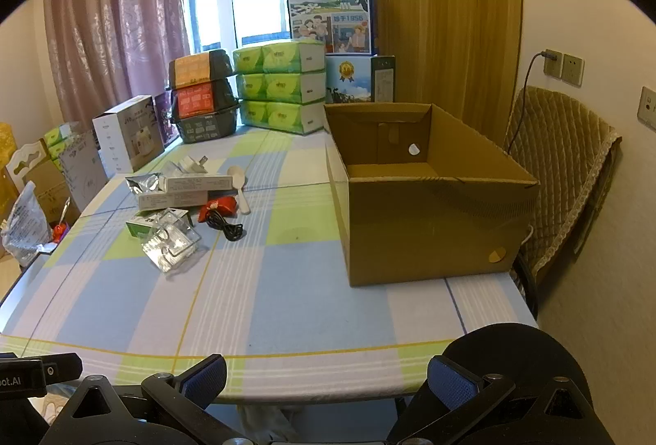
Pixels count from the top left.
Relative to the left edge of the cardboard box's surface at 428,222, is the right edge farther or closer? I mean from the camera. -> farther
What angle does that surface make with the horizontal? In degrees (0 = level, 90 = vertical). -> 89°
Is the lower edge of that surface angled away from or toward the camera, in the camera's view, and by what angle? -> away by 36°
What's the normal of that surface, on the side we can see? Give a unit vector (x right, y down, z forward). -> [0.07, 0.55, -0.83]
